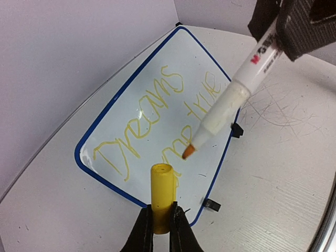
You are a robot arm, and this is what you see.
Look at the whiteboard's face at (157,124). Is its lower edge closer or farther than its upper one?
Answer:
closer
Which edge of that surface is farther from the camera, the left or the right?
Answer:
right
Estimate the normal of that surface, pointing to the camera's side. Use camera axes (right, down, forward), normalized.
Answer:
[0.58, -0.13, -0.81]
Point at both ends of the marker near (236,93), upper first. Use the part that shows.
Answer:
(283,23) and (183,159)
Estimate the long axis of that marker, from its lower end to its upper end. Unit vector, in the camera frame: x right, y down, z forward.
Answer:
[0.56, -0.77, -0.31]
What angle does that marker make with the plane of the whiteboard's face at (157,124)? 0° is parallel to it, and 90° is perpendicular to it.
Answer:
42 degrees
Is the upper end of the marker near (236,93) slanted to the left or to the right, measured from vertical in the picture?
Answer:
right
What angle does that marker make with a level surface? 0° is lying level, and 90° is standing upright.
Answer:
33 degrees
